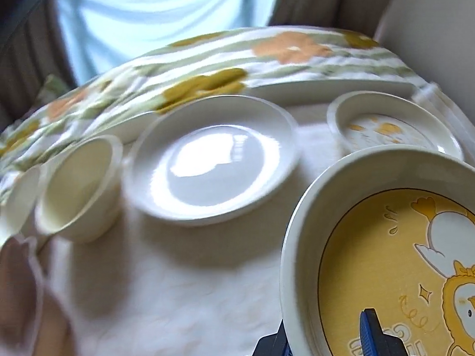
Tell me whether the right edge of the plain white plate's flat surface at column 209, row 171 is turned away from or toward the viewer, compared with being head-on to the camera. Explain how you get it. Normal (right, down, forward): [-0.11, -0.63, -0.77]
Result: toward the viewer
